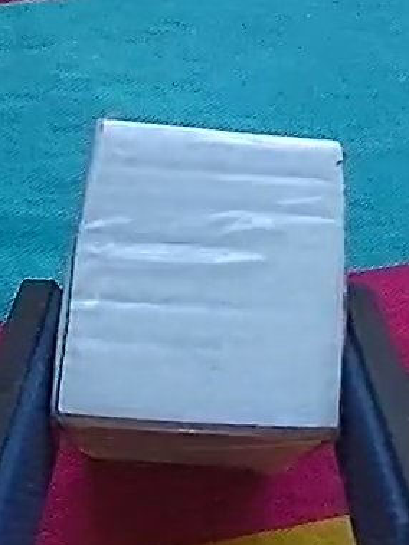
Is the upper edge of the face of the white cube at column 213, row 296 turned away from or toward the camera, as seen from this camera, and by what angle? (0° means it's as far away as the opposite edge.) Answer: away from the camera by 12 degrees
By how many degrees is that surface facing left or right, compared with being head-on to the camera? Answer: right by 7 degrees
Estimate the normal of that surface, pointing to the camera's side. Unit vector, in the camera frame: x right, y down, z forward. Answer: [0.11, -0.23, -0.97]
